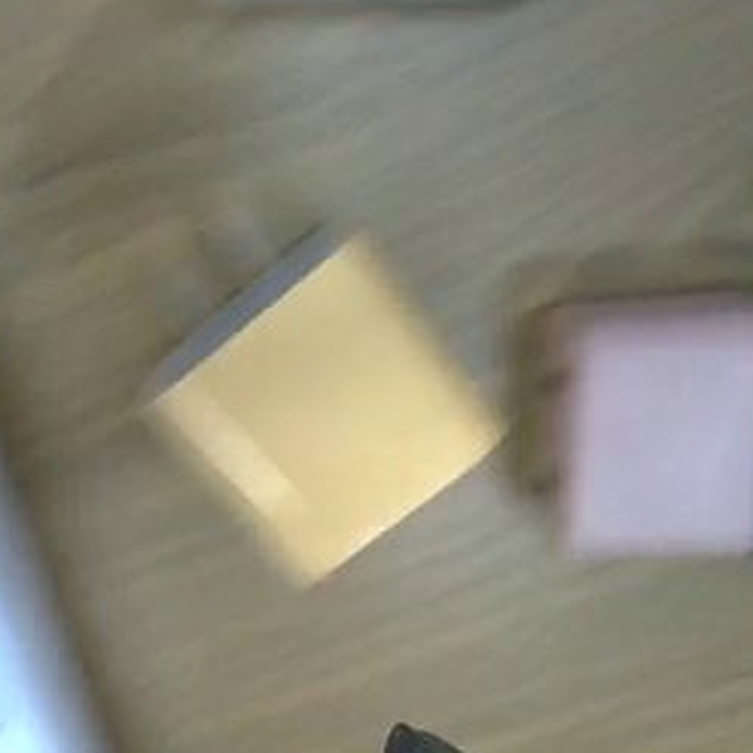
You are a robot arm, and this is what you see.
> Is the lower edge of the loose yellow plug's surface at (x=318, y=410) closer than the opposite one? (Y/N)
N
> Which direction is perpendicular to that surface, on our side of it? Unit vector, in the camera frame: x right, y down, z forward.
(0.16, 0.22, -0.96)
